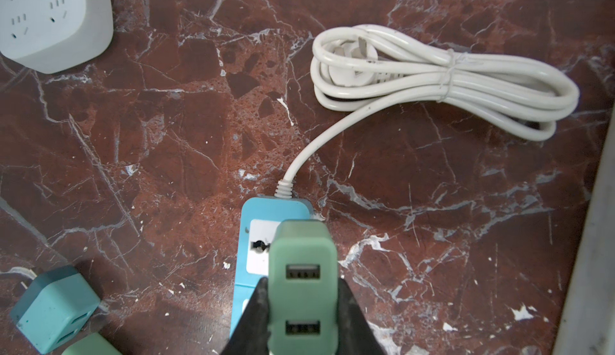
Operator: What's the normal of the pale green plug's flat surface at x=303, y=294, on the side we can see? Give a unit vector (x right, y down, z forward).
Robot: x=0.06, y=-0.04, z=-1.00
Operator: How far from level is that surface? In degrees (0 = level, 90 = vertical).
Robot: 9 degrees.
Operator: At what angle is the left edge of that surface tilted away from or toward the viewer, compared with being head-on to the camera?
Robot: 2 degrees toward.
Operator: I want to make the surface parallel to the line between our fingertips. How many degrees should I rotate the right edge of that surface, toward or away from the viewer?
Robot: 0 degrees.
